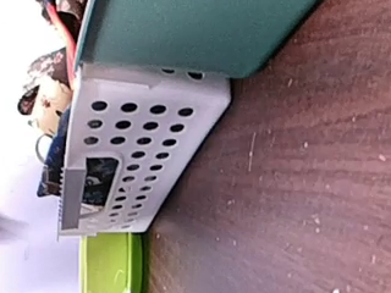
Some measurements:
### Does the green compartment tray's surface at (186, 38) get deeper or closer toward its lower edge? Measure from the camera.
Deeper

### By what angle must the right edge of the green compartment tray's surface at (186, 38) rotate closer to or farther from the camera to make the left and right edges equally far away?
Turn it 7 degrees closer to the camera

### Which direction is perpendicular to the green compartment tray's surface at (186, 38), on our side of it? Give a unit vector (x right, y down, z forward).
[0.13, 0.86, -0.49]

